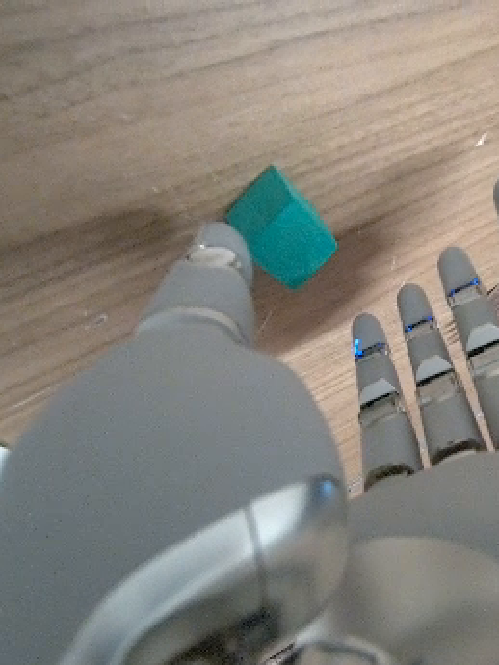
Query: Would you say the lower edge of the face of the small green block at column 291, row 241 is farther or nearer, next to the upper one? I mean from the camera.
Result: Farther
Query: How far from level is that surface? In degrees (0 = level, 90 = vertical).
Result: 3 deg
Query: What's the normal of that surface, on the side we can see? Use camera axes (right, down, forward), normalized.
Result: x=0.24, y=0.57, z=-0.79
